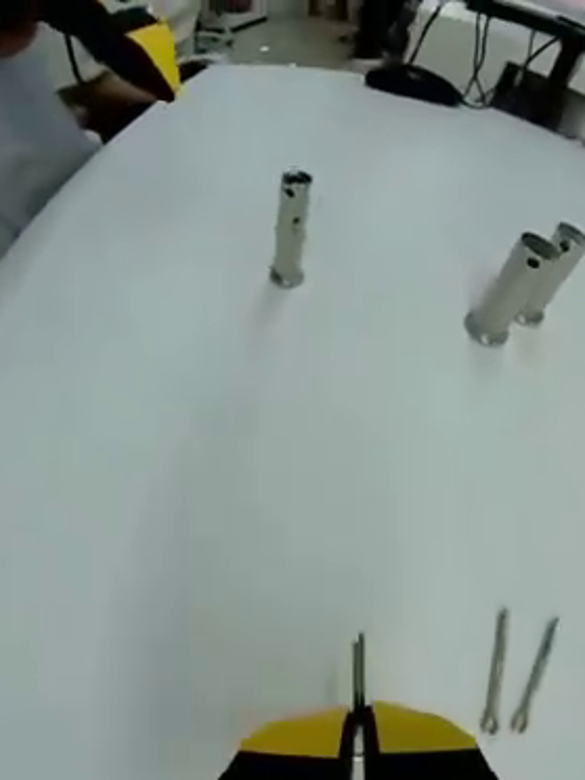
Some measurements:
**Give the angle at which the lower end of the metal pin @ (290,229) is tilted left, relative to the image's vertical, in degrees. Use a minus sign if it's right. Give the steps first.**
Ends: lower (285,288); upper (297,170)
Result: 6

